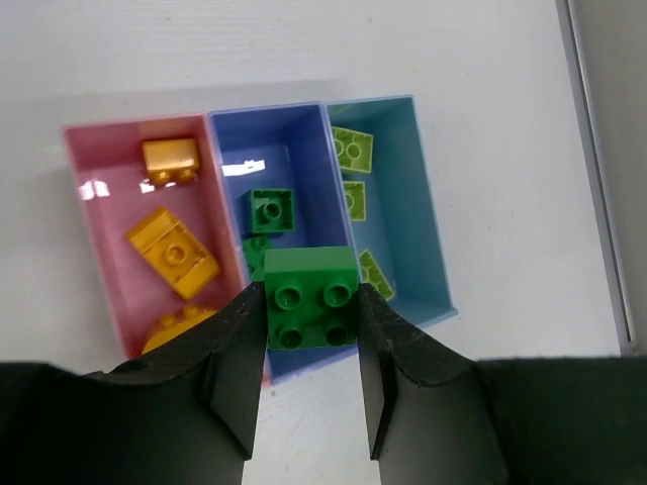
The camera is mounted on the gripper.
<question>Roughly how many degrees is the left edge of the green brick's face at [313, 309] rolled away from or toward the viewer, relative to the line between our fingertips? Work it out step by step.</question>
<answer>Normal (right, down, forward): (0.05, 0.31, -0.95)
Line between the fingertips: (1.00, -0.01, -0.01)
Result: 3° toward</answer>
